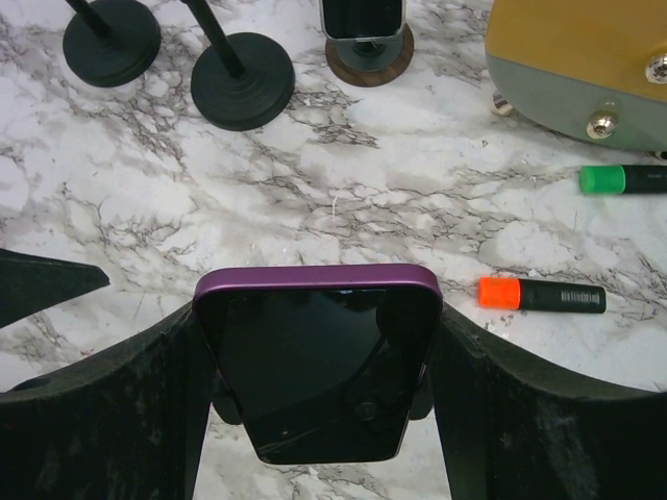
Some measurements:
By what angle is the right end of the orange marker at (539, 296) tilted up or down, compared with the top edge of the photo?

4 degrees down

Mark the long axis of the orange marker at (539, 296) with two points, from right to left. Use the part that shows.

(606, 301) and (479, 292)

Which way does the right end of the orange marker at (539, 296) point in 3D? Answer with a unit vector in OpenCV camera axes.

x=0.99, y=0.06, z=-0.10

